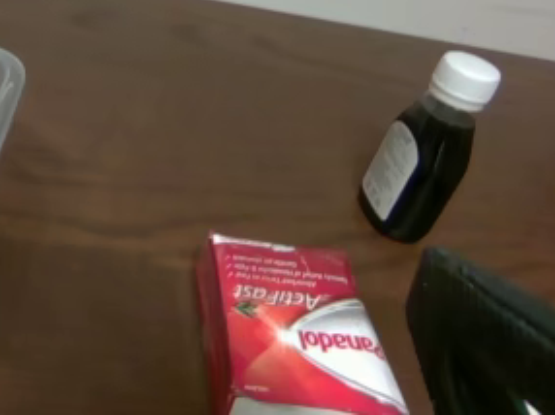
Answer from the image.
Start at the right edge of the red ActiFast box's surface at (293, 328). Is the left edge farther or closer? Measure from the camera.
closer
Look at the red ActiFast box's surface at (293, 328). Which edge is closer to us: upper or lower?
the lower edge
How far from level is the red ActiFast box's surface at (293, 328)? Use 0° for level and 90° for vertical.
2 degrees
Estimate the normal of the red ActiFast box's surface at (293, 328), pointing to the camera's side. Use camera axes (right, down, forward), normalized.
[0.31, -0.71, -0.64]
